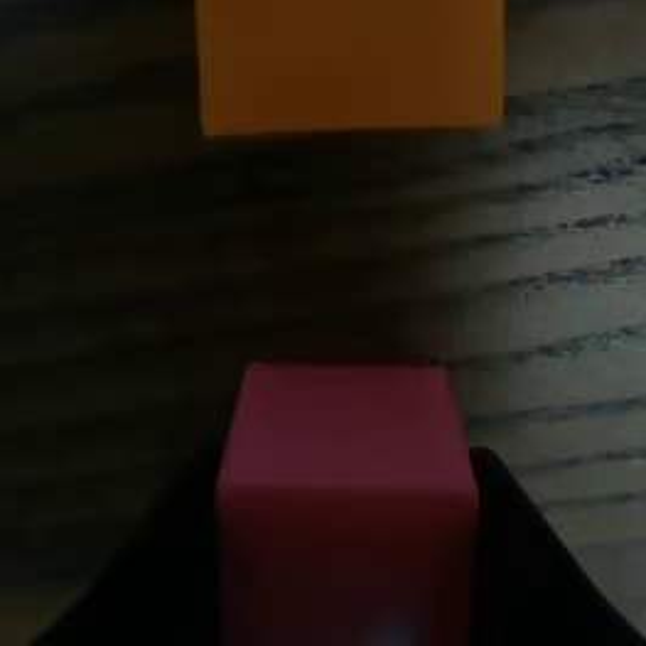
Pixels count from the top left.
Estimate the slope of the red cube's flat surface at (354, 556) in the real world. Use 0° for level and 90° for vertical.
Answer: 5 degrees
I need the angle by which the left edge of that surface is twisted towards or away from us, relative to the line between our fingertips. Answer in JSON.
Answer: {"direction": "towards", "degrees": 4}
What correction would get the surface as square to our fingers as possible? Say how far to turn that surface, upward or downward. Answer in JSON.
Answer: {"turn": "down", "degrees": 17}
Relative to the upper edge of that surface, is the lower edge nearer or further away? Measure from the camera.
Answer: Further away
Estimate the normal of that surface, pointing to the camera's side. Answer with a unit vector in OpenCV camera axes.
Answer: (-0.01, 0.32, -0.95)
